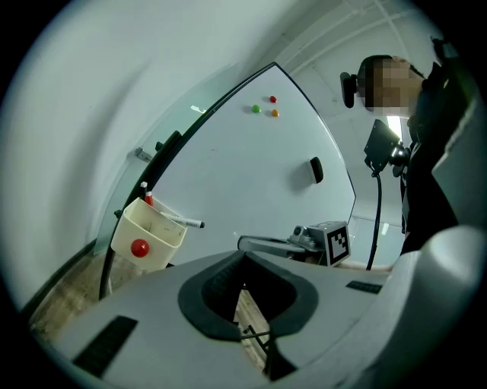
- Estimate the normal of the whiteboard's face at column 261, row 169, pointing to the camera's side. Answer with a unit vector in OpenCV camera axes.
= x=0.41, y=0.08, z=-0.91
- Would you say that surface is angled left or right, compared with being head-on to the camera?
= right
